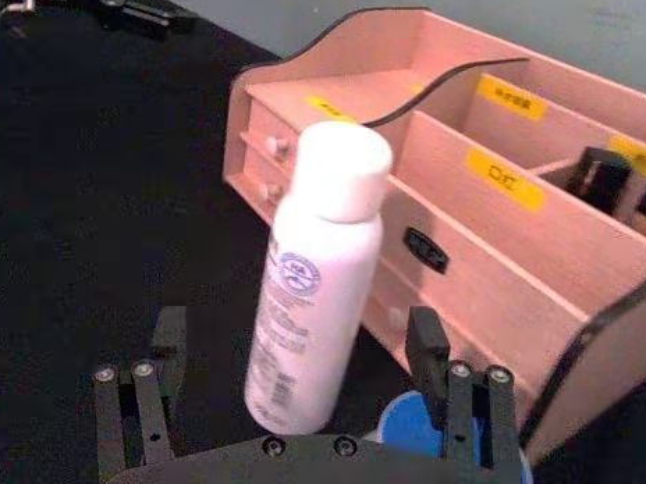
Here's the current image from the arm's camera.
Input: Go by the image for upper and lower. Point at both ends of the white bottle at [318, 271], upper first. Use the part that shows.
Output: [353, 124] and [279, 434]
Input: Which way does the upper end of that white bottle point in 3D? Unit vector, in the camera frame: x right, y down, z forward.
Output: [0.20, -0.80, -0.56]
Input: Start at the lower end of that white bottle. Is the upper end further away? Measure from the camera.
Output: no
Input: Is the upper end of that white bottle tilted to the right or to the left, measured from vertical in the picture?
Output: right
